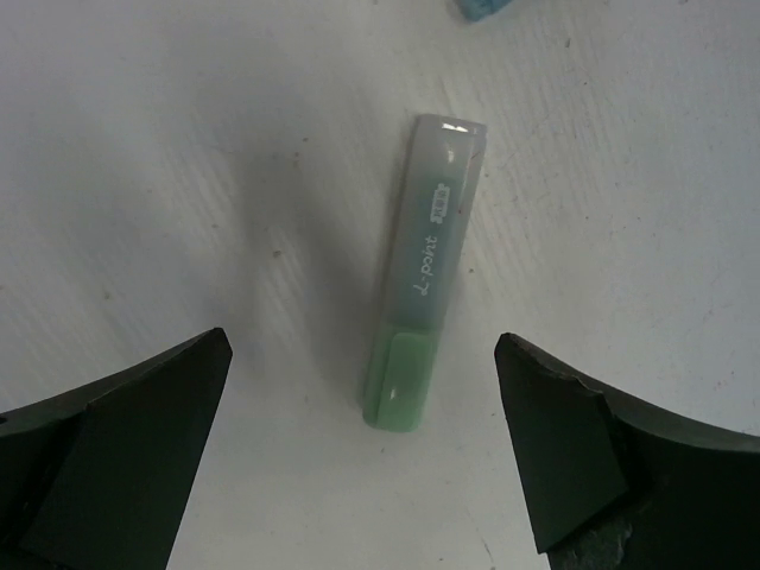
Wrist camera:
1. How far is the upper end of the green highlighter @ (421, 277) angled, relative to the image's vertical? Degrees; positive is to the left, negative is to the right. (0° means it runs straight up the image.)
-13
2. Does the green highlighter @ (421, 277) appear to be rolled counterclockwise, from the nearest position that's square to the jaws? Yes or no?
No.
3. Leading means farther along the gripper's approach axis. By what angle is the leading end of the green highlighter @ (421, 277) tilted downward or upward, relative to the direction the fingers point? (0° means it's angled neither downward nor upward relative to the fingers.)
Upward by 50 deg.
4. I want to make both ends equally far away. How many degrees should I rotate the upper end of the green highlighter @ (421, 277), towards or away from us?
Turn it away from us by 8 deg.
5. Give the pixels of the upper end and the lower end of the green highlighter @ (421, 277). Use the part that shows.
(457, 119) and (386, 429)
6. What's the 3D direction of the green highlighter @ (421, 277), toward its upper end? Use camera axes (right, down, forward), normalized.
(0.21, -0.96, -0.16)
